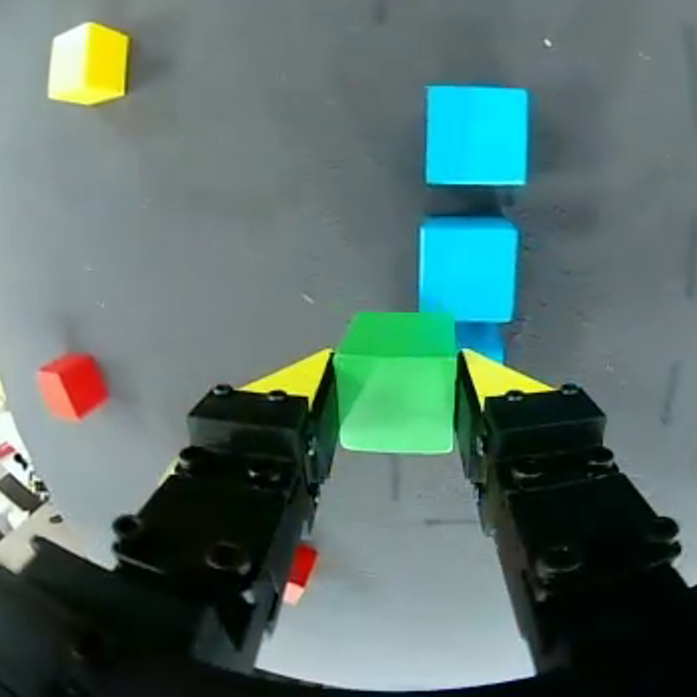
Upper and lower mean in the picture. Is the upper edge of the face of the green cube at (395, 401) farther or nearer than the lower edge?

Nearer.

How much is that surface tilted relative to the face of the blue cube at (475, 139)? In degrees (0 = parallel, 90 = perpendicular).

3 degrees.

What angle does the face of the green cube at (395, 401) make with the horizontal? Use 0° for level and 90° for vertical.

3 degrees.

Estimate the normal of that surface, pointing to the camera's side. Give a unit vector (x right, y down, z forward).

x=-0.19, y=0.41, z=-0.89

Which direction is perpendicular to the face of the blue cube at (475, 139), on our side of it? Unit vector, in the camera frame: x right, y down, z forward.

x=-0.24, y=0.43, z=-0.87

